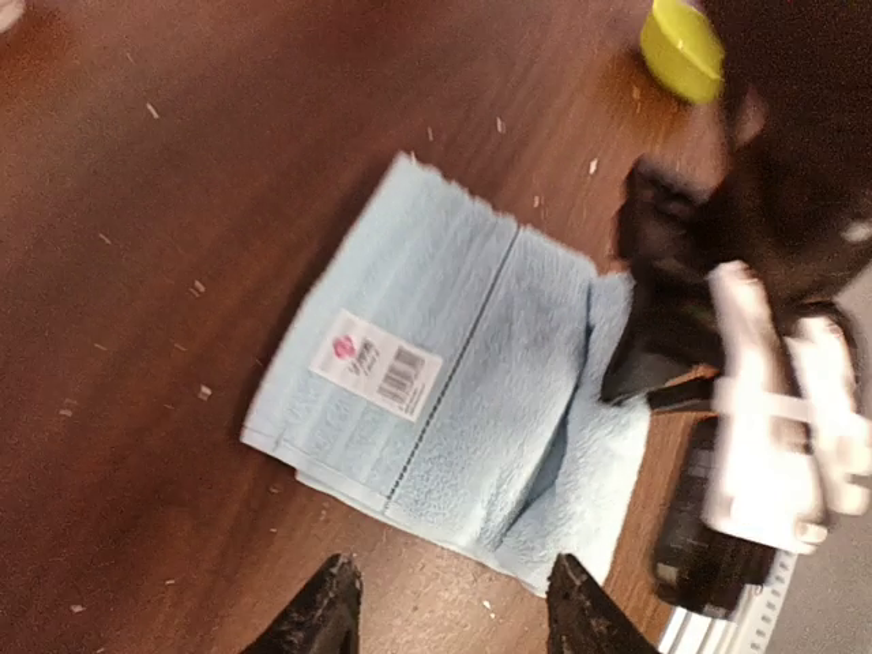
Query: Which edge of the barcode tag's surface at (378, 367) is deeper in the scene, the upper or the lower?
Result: the upper edge
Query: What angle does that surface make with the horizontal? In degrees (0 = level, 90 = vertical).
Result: 5 degrees
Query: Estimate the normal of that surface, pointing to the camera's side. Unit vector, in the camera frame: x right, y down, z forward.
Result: [0.22, -0.24, -0.95]
